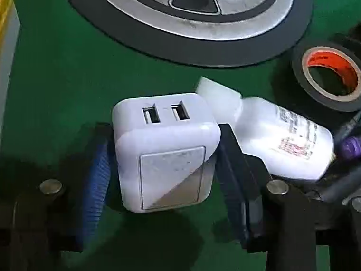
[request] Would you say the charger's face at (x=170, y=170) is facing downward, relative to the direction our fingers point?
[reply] Yes
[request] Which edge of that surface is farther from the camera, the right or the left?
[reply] Right
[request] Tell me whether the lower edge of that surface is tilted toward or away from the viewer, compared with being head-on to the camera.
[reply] Away
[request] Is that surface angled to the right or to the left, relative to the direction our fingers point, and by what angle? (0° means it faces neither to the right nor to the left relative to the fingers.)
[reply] Right by 9°
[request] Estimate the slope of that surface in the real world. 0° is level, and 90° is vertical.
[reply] 57°
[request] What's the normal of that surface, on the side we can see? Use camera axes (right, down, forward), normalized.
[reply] x=0.22, y=0.65, z=-0.72
